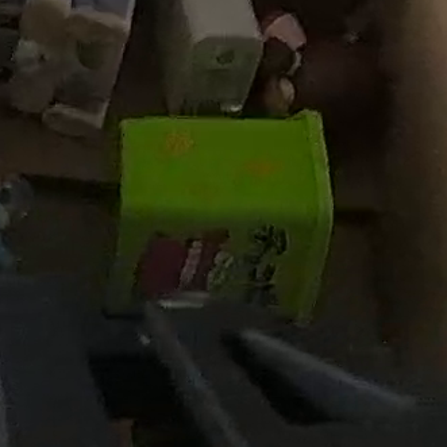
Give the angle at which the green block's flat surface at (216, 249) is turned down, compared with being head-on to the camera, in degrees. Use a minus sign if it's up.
33
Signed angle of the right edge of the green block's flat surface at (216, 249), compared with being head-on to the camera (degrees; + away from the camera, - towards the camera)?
7
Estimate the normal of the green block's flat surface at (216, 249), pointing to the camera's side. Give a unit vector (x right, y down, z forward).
(0.11, 0.52, -0.85)
